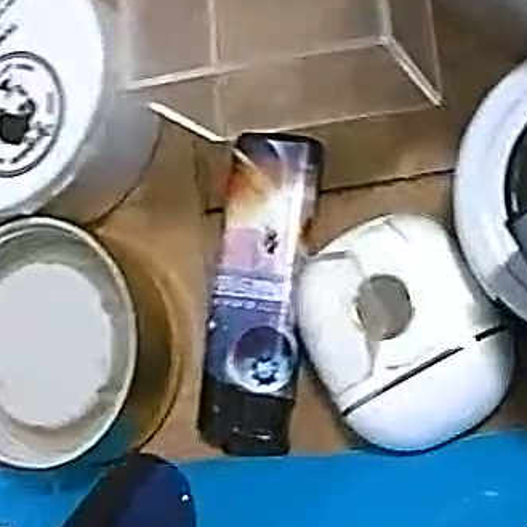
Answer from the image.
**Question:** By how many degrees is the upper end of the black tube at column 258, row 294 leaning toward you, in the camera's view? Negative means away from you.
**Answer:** -5

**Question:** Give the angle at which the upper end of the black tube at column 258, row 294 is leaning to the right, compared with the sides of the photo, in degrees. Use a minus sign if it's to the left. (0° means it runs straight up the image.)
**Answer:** 7

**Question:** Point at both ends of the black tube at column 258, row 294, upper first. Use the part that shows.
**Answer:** column 281, row 133 and column 240, row 456

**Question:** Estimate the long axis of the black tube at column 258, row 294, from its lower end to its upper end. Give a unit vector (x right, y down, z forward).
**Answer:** (0.14, -0.98, 0.12)

